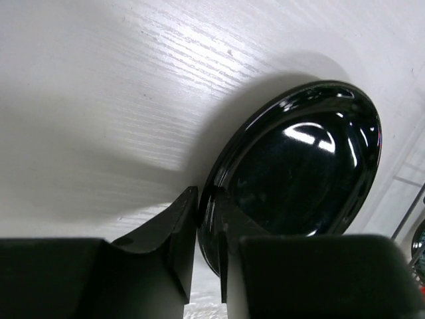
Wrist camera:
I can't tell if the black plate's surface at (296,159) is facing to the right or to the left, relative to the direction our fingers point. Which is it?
To the right
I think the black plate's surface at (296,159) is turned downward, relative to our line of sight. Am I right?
Yes
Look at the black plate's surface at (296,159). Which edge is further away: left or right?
The right edge
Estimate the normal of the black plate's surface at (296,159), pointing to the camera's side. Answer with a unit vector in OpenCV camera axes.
(0.43, 0.40, -0.81)
